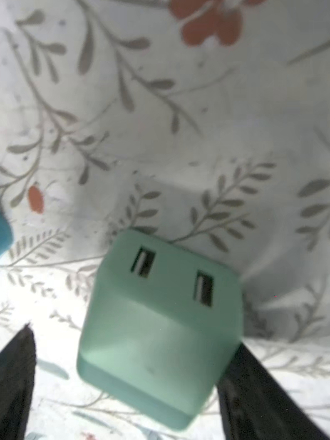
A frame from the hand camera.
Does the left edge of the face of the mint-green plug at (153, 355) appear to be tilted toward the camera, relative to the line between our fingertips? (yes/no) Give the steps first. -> Normal (right, down, forward): (-0.17, 0.36, -0.92)
Line between the fingertips: (0.99, -0.01, 0.15)
Result: no
